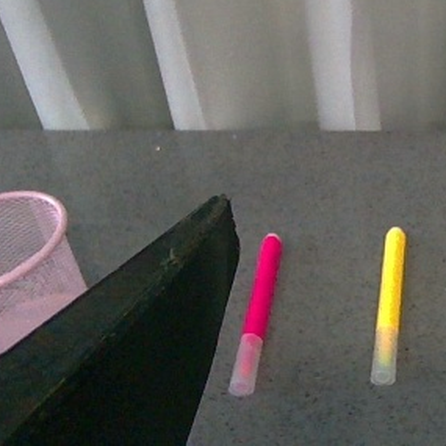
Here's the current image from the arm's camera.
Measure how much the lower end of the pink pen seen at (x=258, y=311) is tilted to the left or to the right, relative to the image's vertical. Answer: Left by 13 degrees
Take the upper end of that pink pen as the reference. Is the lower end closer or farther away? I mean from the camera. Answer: Closer
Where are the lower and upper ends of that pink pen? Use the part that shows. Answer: (x=239, y=395) and (x=275, y=234)
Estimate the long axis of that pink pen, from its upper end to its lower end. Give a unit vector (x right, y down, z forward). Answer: (-0.20, 0.70, -0.68)
